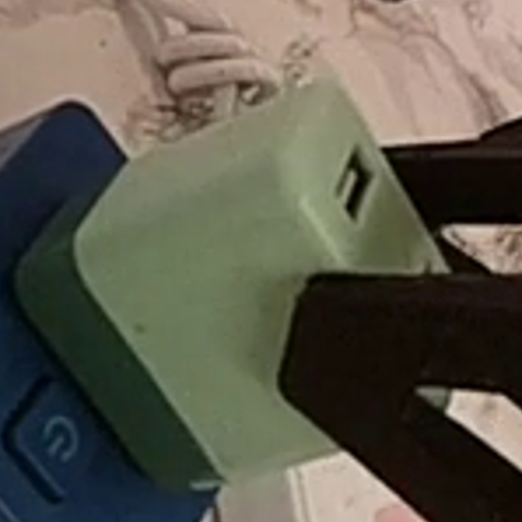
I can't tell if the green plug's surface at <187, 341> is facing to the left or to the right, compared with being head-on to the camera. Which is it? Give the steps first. Normal (right, down, forward): [-0.27, 0.51, -0.82]
Result: Left.
